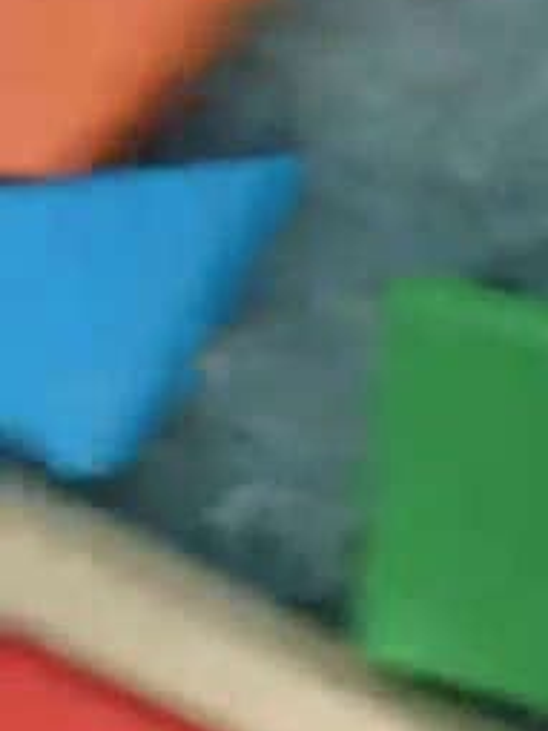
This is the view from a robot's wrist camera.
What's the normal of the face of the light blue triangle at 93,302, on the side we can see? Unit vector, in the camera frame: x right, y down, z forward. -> x=-0.40, y=0.24, z=-0.88
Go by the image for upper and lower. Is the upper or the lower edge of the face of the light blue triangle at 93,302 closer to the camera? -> Upper
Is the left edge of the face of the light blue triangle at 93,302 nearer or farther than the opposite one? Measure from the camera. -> Farther
